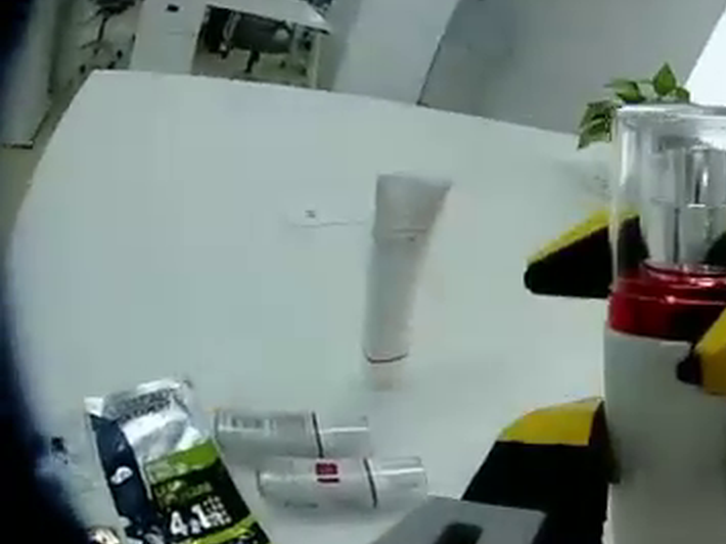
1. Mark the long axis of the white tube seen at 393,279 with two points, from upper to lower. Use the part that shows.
412,171 and 385,388
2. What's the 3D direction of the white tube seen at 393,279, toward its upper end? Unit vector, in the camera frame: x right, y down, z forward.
(0.10, -0.84, -0.54)
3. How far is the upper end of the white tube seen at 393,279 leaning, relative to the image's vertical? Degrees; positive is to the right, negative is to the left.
7
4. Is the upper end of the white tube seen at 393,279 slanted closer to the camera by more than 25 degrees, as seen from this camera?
Yep.
